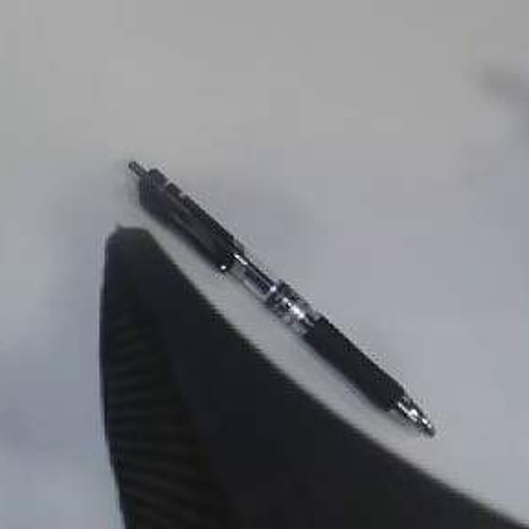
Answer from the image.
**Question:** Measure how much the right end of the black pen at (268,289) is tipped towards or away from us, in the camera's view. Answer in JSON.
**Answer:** {"direction": "none", "degrees": 0}

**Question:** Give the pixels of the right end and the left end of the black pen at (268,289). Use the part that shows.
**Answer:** (433,435) and (128,165)

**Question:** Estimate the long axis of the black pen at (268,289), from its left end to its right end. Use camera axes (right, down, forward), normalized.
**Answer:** [0.75, 0.66, -0.02]

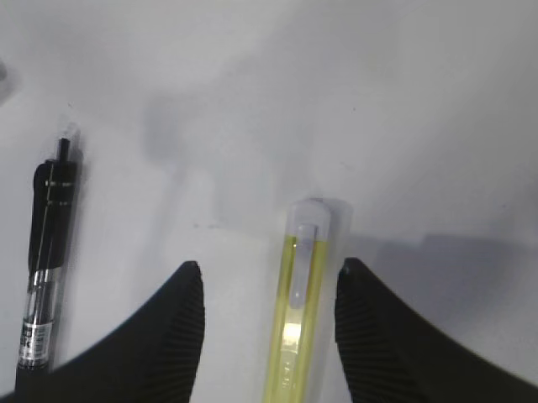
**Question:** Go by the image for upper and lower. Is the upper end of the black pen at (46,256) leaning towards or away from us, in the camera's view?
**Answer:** towards

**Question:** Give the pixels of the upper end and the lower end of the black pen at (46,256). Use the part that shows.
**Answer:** (60,138) and (31,387)

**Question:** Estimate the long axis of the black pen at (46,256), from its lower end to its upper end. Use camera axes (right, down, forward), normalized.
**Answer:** [0.16, -0.98, -0.12]

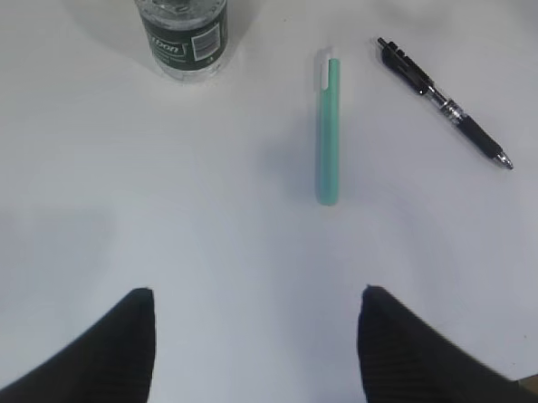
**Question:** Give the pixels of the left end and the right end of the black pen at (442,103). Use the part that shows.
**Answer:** (376,41) and (512,168)

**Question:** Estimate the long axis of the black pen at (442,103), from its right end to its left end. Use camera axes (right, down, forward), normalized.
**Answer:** [-0.70, -0.71, 0.07]

